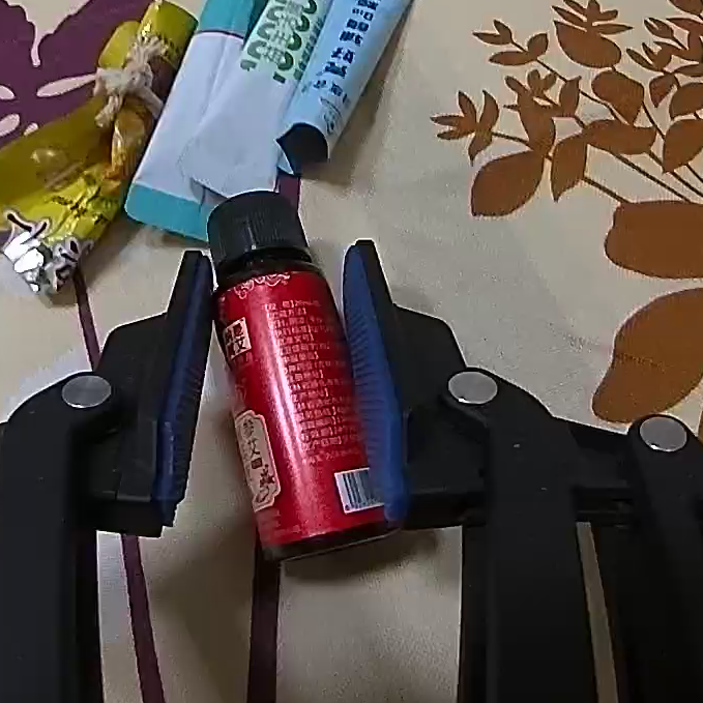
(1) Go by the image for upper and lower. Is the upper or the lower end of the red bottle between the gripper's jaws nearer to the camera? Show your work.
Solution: Ends: lower (322, 552); upper (254, 192)
Axis, upper to lower (right, down, forward): x=0.22, y=0.92, z=-0.33
Result: the lower end
